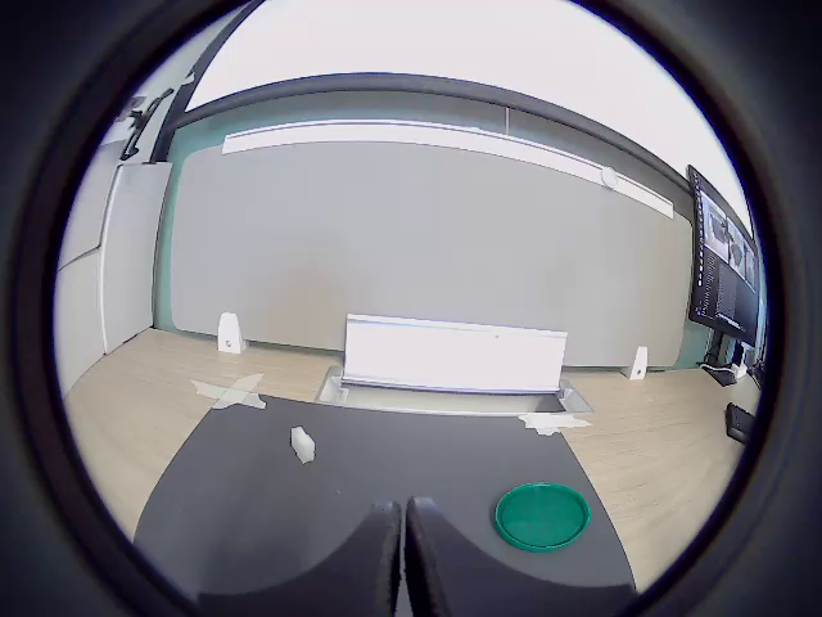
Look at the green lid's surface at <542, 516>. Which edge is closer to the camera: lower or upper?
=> lower
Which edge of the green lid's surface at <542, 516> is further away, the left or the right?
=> right
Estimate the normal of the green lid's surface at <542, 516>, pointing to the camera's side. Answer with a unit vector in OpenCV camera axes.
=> (0.07, -0.96, -0.28)
